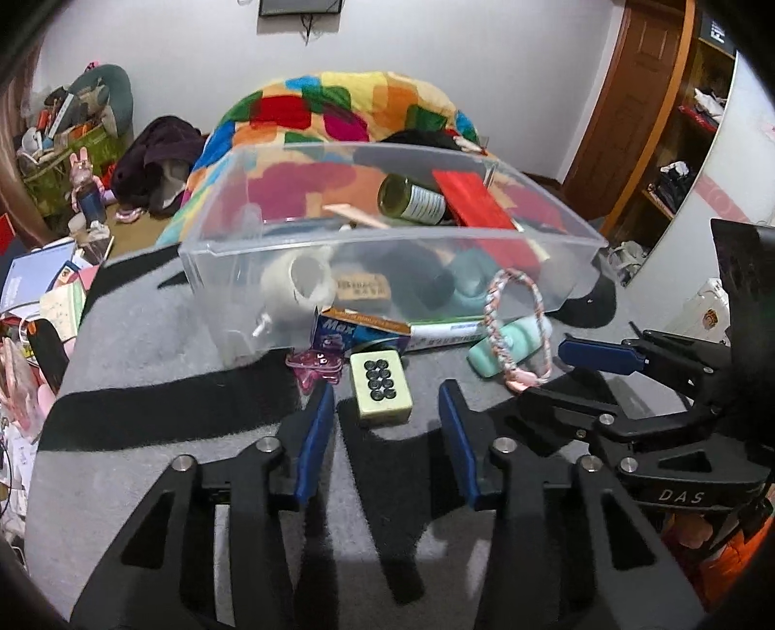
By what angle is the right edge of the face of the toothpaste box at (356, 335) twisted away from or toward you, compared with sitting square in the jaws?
0 degrees
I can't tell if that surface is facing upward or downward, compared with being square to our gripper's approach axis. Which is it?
Down
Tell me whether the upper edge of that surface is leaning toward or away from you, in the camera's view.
Toward
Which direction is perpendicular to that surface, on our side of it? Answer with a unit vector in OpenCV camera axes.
x=0.01, y=0.65, z=-0.76
